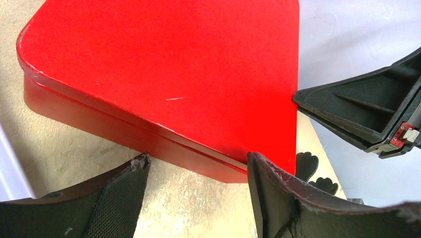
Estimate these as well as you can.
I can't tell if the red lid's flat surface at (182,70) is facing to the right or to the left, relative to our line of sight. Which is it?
right
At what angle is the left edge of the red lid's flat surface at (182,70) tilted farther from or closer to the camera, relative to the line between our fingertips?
36° closer
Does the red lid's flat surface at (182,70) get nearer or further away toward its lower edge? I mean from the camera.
nearer
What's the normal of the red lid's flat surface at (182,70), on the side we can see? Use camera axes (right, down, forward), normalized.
(0.58, -0.25, -0.77)
